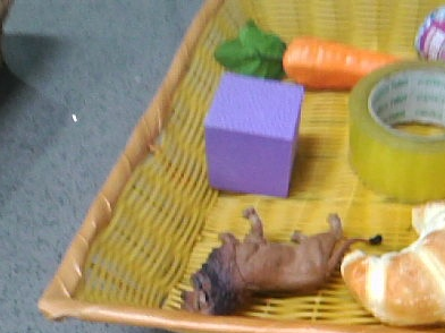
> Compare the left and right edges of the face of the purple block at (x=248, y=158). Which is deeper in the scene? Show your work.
Normal (right, down, forward): x=-0.22, y=0.67, z=-0.71
Result: Left
